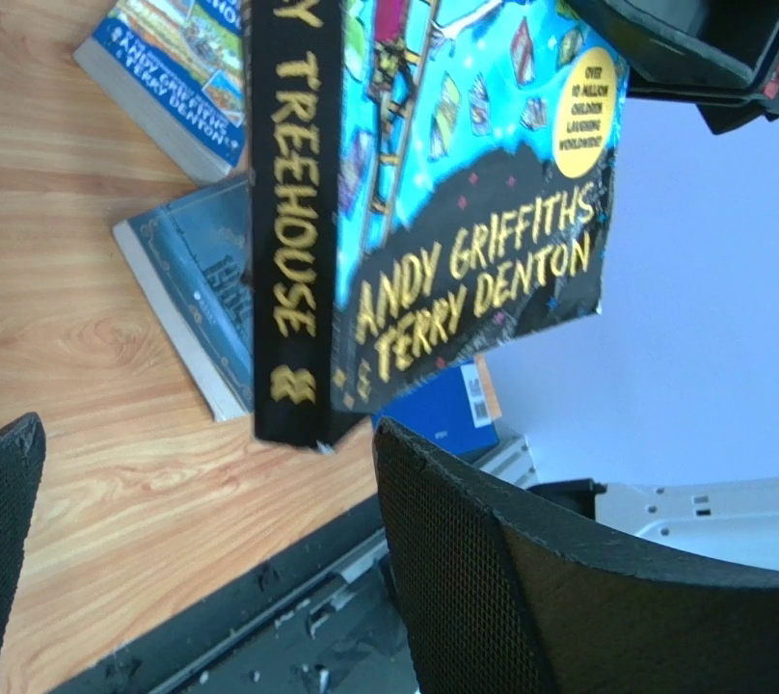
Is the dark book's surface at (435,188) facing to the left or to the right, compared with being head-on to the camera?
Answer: Right.
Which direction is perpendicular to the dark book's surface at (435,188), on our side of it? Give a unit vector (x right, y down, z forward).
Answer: (0.82, 0.22, -0.52)
